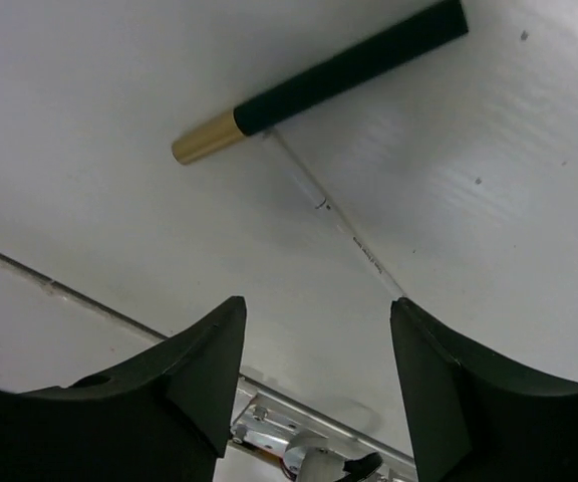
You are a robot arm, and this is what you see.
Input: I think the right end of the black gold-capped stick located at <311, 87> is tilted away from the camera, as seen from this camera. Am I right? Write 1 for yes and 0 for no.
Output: 0
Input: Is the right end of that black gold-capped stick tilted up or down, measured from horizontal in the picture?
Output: up
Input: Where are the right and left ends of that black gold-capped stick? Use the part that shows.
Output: <464, 11> and <174, 157>
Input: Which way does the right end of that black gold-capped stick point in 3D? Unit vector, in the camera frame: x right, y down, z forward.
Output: x=0.81, y=-0.25, z=-0.53
